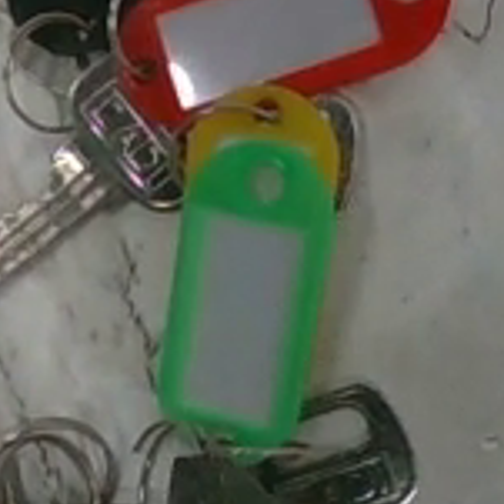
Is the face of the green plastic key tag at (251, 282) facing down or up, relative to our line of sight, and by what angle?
Down by 8 degrees
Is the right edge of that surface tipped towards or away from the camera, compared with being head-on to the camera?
Towards the camera
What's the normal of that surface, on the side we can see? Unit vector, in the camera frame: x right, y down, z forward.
(-0.17, 0.11, -0.98)
